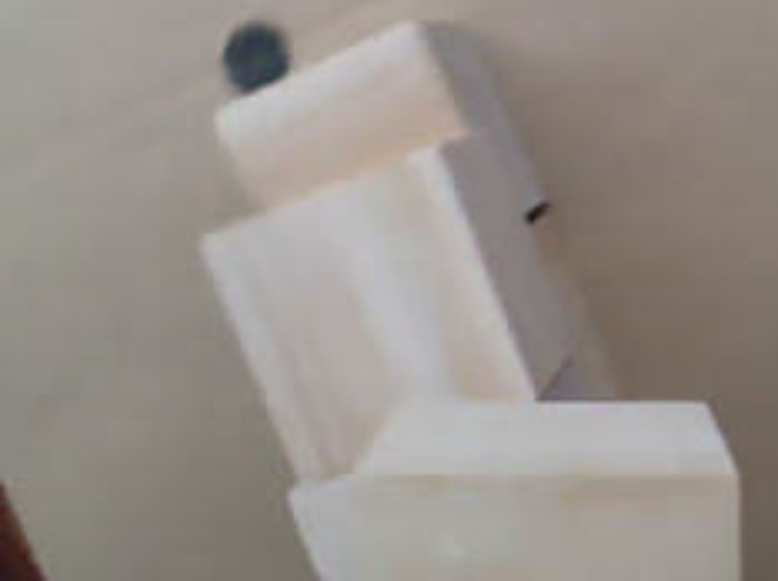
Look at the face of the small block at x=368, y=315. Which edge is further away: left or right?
Left

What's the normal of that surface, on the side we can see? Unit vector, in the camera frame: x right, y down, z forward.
[-0.25, 0.16, -0.95]

